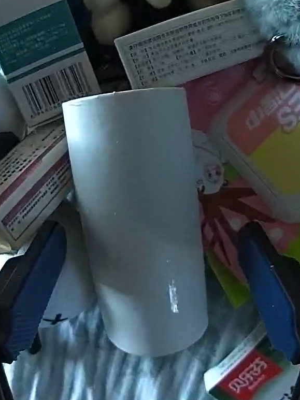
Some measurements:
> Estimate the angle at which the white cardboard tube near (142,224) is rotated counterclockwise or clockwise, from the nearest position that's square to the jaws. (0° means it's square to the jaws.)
7° CCW
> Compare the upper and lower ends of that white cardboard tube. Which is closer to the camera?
Upper
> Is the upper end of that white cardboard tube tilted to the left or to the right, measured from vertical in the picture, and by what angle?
8° left
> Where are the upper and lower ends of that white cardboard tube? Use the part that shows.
(125,90) and (162,355)
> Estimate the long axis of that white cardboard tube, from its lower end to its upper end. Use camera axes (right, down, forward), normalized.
(-0.12, -0.95, -0.29)
